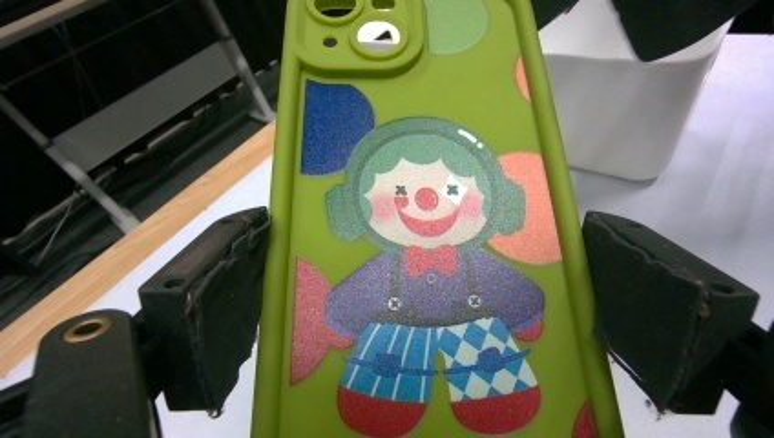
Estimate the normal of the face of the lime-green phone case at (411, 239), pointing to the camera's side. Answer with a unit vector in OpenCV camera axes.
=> [0.02, -0.34, -0.94]
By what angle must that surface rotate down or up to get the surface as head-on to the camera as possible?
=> turn it 17 degrees down
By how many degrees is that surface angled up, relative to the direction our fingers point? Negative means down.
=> 37
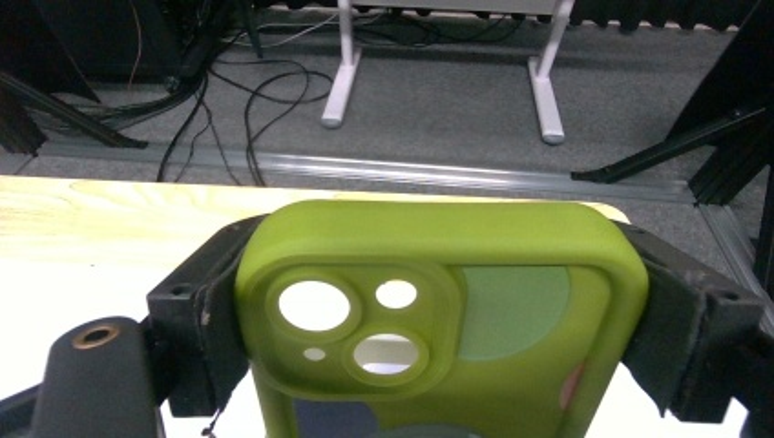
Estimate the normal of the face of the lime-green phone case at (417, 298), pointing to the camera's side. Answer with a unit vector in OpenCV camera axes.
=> [0.01, 0.44, -0.90]
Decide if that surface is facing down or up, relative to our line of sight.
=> down
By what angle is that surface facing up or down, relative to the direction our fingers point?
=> 8 degrees down
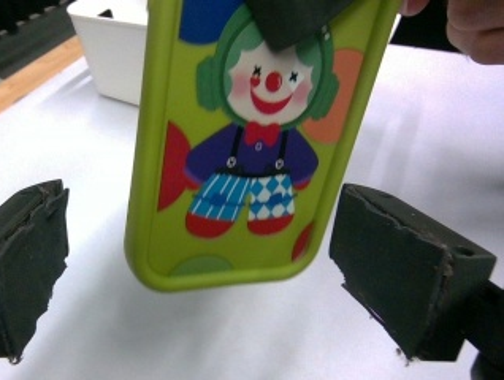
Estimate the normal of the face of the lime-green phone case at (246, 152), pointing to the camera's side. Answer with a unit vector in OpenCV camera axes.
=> [0.46, 0.40, -0.79]
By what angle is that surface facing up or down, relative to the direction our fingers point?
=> 7 degrees down
